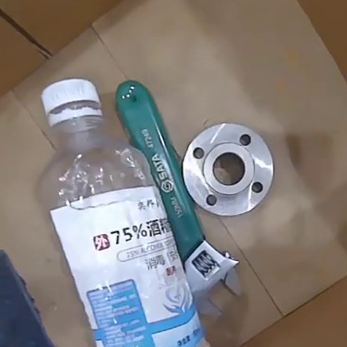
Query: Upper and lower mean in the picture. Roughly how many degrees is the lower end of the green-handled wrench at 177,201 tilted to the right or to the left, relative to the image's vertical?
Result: right by 23°
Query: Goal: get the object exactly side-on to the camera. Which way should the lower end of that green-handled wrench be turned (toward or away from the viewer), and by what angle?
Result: 0°
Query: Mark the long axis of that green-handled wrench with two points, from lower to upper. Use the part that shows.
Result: 223,309 and 126,81
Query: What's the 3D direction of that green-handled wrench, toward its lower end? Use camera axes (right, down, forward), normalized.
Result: x=0.39, y=0.92, z=-0.06
